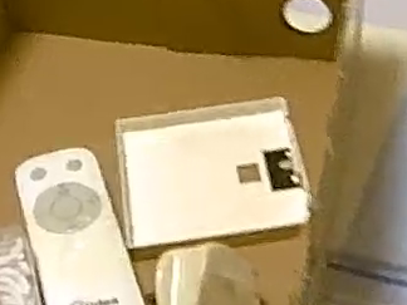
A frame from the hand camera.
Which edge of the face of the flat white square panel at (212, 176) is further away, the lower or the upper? Upper.
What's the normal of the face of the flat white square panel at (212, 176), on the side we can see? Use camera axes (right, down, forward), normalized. [-0.04, -0.72, -0.70]
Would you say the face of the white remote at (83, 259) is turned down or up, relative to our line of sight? Up.
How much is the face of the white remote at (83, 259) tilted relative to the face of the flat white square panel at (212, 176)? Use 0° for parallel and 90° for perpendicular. 2 deg.
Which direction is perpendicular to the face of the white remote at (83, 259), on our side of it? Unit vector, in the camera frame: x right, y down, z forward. [-0.04, -0.70, -0.72]
